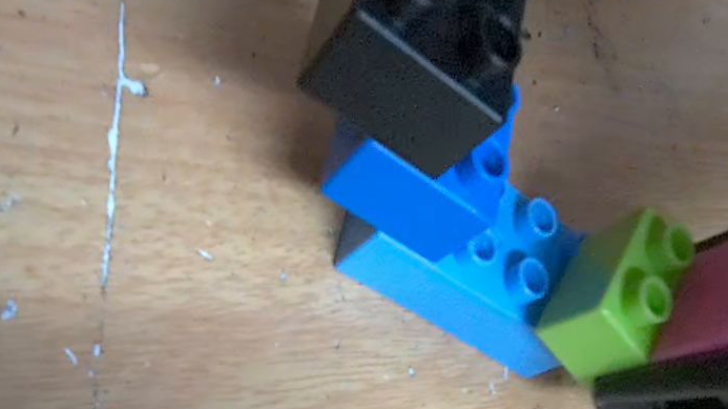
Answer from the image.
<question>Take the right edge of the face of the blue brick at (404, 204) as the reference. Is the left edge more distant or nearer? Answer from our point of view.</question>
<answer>more distant</answer>
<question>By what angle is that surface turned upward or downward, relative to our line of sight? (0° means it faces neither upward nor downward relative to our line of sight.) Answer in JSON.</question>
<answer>{"direction": "down", "degrees": 49}</answer>
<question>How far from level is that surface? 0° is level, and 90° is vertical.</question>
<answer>88 degrees</answer>
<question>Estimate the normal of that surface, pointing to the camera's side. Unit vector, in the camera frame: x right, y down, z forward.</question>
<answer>x=-0.20, y=0.75, z=-0.63</answer>
